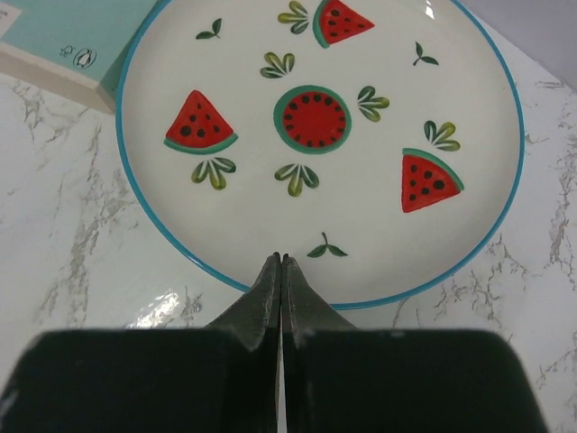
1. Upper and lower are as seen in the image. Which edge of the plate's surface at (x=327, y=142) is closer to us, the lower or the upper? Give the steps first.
Normal (right, down, forward): [0.07, -0.25, -0.96]
Result: Lower
